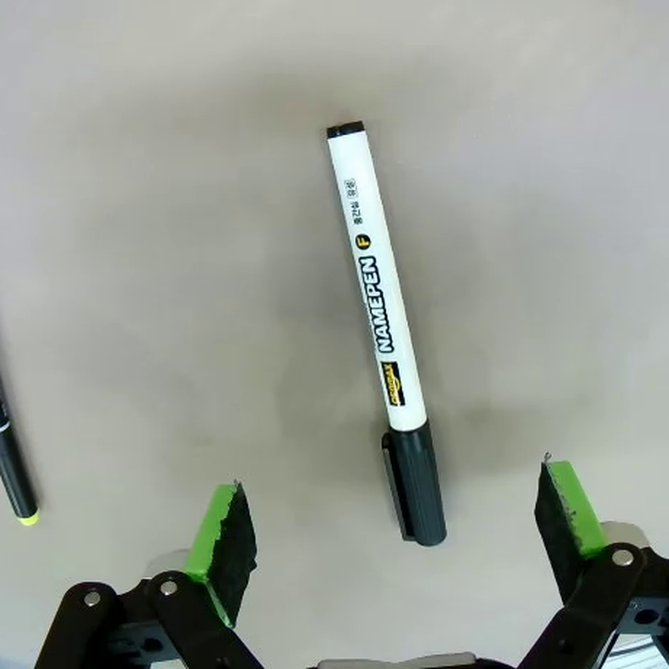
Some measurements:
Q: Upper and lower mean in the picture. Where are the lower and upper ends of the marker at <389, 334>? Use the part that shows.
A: <427, 546> and <347, 123>
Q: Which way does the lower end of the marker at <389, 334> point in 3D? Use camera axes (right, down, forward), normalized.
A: x=0.21, y=0.92, z=0.33
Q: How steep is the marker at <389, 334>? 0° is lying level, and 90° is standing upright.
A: 2°
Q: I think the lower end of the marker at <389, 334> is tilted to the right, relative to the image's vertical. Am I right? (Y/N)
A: Y
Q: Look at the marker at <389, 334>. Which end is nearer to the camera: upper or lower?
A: upper
